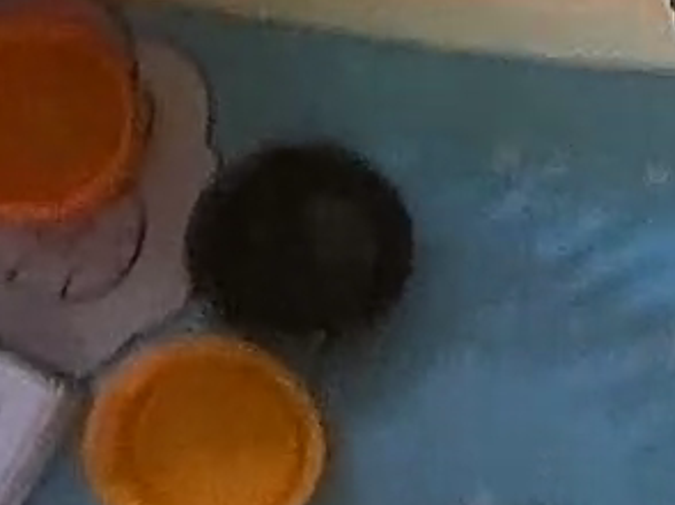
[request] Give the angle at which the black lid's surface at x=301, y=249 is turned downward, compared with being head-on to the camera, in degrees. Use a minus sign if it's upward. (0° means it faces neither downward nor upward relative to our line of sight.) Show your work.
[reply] Normal (right, down, forward): x=-0.23, y=0.01, z=-0.97
Result: 0
